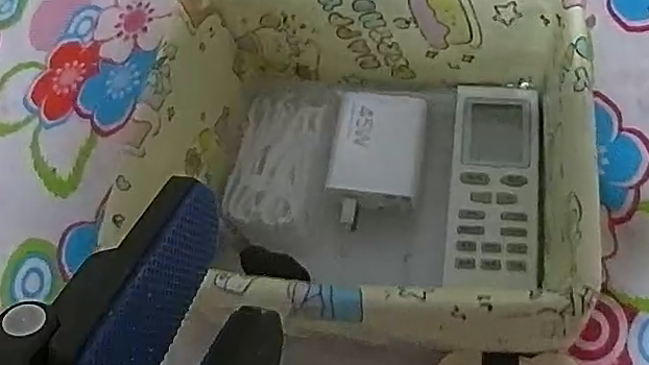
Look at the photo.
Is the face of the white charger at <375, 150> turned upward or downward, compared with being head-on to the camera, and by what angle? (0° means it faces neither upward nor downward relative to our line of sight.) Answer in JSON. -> {"direction": "up", "degrees": 24}
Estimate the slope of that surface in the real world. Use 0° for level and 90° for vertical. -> 3 degrees
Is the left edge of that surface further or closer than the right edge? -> Further
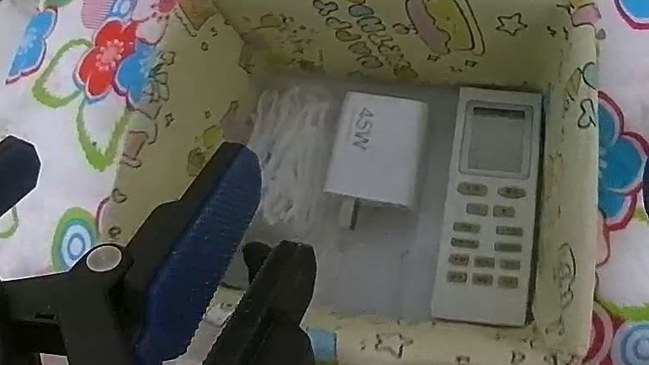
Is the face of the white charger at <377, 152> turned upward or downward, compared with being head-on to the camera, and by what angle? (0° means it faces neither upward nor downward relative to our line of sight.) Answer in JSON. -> {"direction": "up", "degrees": 15}
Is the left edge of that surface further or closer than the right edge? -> Further
